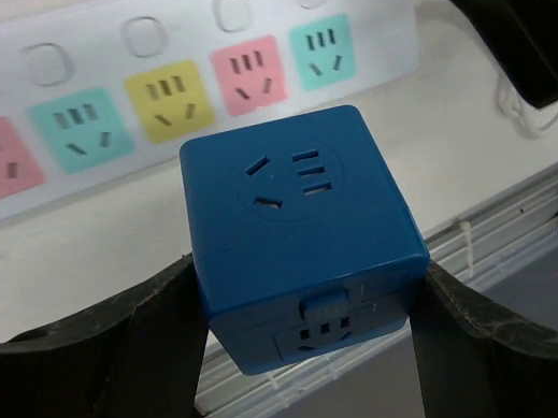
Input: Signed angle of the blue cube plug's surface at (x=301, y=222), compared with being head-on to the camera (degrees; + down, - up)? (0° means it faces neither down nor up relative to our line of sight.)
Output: -30
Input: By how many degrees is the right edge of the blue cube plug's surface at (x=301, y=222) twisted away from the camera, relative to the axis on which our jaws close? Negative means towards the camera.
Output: -1
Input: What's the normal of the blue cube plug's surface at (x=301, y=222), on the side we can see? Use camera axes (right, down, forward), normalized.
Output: (-0.12, -0.52, -0.84)
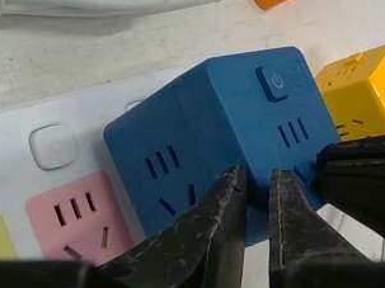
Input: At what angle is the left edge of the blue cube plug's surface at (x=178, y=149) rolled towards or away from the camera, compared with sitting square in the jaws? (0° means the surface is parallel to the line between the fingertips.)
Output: Away from the camera by 33°
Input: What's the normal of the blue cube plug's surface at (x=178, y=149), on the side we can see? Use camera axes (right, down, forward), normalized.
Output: (-0.68, 0.24, -0.70)
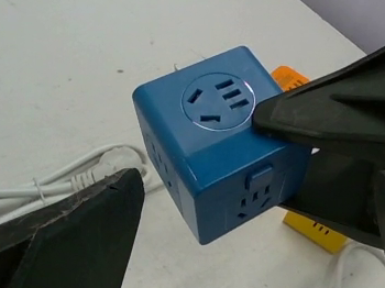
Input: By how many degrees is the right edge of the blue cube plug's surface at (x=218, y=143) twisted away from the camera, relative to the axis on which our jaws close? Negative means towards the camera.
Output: 5
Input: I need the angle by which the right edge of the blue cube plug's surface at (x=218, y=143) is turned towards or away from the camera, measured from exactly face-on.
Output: Towards the camera by 1°
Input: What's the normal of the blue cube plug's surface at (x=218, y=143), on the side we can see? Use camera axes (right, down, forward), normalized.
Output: (-0.07, -0.53, -0.85)
